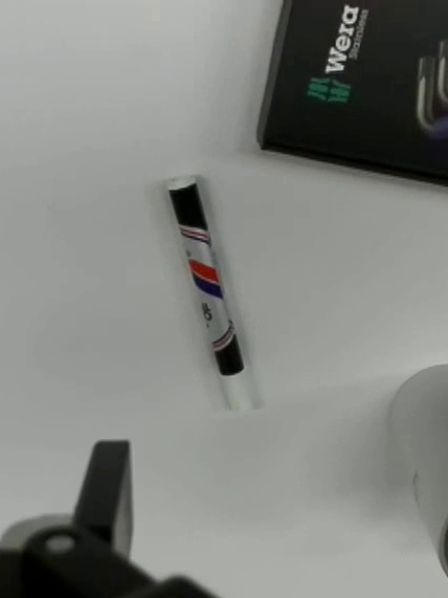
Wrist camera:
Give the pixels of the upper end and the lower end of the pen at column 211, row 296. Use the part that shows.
column 179, row 177 and column 242, row 411
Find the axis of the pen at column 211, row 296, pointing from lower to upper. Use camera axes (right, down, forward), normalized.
[-0.24, -0.91, -0.33]
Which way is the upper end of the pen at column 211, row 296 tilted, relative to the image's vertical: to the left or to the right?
left
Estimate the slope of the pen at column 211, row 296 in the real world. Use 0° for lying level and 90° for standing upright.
1 degree
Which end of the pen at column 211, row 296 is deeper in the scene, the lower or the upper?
lower
